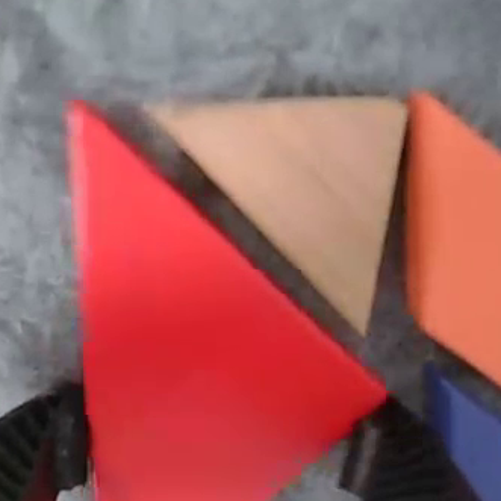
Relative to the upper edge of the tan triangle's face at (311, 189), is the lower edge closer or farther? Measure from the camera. Farther
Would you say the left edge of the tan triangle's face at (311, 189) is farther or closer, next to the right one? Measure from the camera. Closer
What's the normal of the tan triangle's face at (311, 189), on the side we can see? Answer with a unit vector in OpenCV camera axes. (0.13, 0.34, -0.93)
